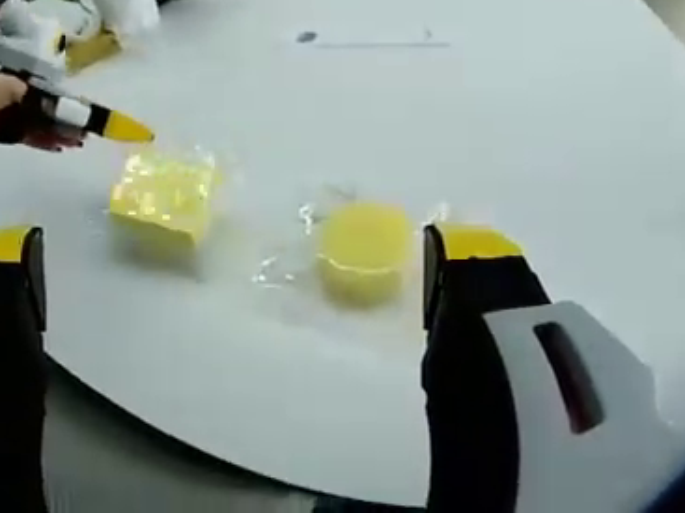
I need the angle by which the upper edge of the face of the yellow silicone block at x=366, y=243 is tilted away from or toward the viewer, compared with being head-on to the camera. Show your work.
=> Normal (right, down, forward): [-0.10, -0.51, -0.85]
Result: 33 degrees away from the viewer.
